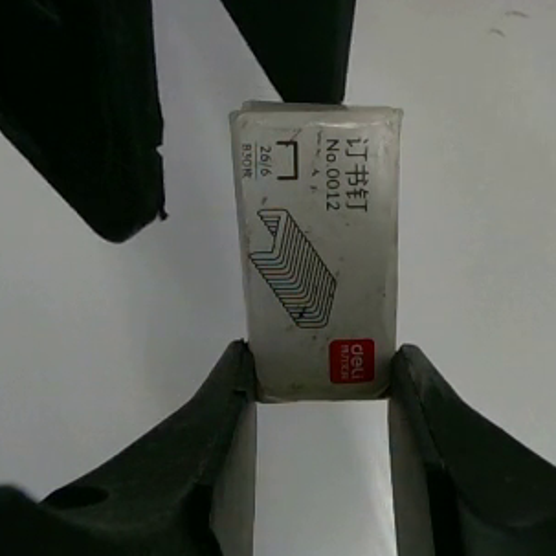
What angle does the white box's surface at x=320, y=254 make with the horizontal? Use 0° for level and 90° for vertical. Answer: 26 deg.
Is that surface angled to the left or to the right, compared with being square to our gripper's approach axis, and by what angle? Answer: Right by 2 deg.
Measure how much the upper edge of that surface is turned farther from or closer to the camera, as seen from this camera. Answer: Closer by 10 deg.
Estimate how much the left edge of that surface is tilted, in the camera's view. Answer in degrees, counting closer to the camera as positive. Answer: 0
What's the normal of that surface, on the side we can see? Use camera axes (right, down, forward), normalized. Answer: x=-0.05, y=0.21, z=-0.98
